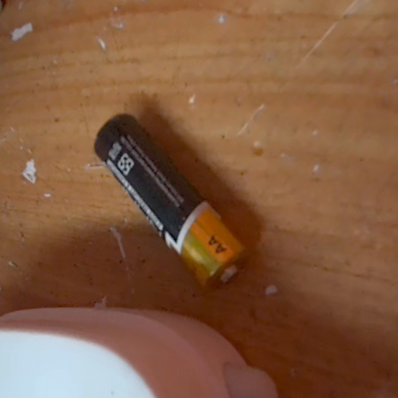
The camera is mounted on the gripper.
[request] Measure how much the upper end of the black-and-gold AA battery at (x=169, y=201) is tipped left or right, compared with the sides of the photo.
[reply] 39 degrees left.
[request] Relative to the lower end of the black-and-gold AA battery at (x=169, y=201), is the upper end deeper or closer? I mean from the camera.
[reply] Deeper.
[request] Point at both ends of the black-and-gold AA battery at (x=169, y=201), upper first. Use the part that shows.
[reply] (x=106, y=122) and (x=231, y=277)
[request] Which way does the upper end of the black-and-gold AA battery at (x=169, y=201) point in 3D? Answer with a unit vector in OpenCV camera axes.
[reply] (-0.61, -0.67, 0.42)
